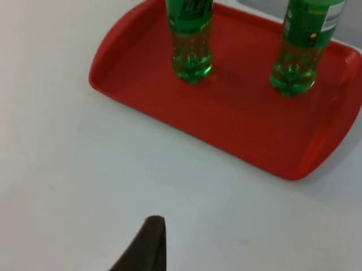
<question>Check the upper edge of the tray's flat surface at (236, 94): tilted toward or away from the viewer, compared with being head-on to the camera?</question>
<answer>away from the viewer</answer>
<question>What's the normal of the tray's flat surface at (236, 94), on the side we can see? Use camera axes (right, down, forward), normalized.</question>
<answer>x=-0.05, y=-0.56, z=-0.83</answer>
